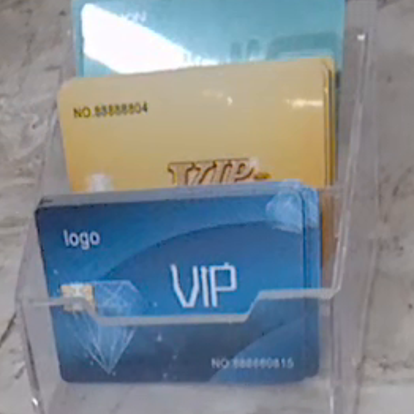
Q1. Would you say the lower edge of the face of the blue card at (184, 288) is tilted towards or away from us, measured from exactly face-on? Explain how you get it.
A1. Normal (right, down, forward): x=-0.22, y=0.29, z=-0.93
Result: Away.

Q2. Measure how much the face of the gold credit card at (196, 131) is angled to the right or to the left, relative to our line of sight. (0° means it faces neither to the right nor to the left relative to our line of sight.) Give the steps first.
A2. Normal (right, down, forward): x=-0.24, y=-0.29, z=-0.92
Result: Left by 16°.

